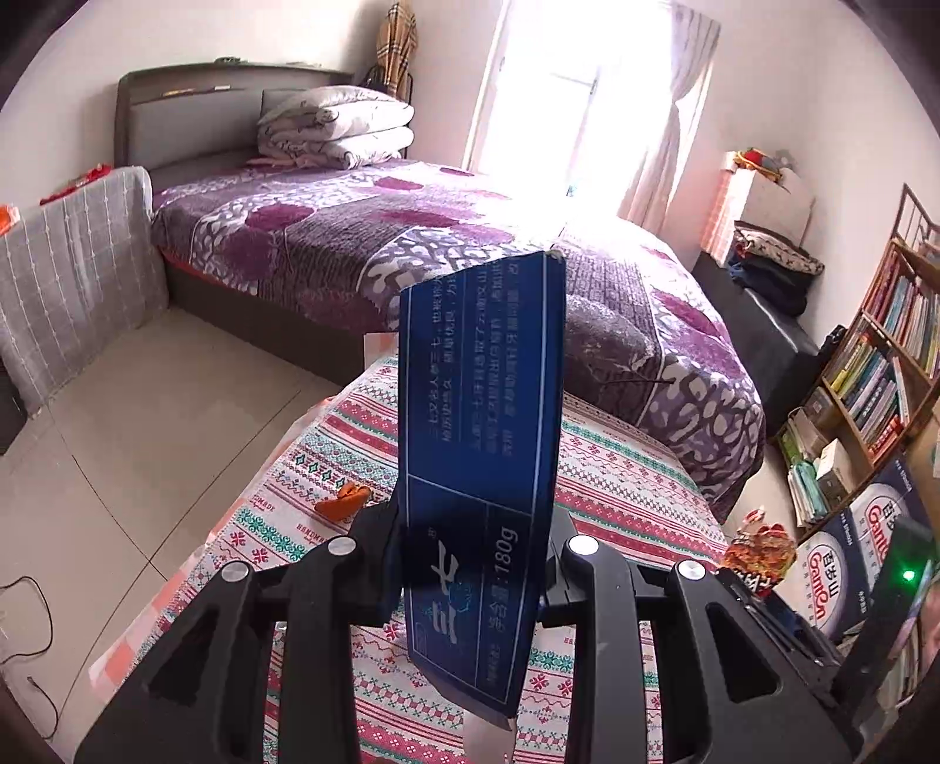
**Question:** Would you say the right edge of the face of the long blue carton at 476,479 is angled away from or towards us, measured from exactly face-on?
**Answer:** towards us

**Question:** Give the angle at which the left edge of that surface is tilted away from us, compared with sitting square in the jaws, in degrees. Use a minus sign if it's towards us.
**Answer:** 40

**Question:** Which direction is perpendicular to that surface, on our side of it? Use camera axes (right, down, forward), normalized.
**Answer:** x=-0.61, y=0.02, z=-0.79

